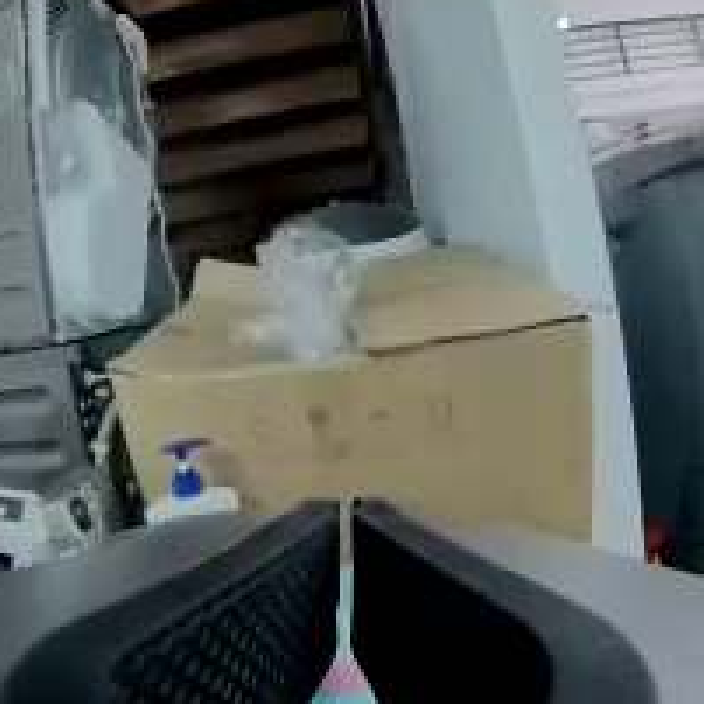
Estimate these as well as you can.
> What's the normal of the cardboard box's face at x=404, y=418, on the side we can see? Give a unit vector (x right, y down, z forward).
(-0.07, 0.35, -0.93)
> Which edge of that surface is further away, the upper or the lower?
lower
